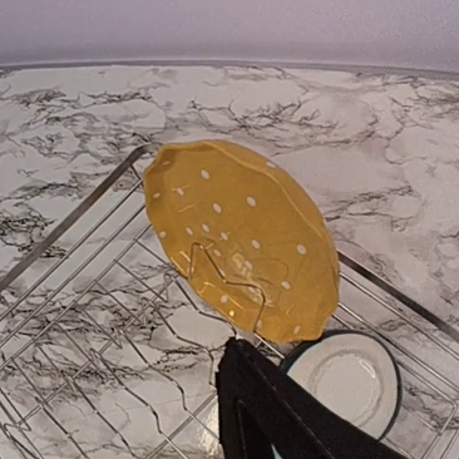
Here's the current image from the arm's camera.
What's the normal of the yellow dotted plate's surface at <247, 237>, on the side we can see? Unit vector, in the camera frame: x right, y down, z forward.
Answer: (-0.62, 0.56, -0.54)
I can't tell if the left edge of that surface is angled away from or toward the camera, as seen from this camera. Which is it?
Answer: Away
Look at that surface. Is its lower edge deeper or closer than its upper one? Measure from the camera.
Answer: Deeper
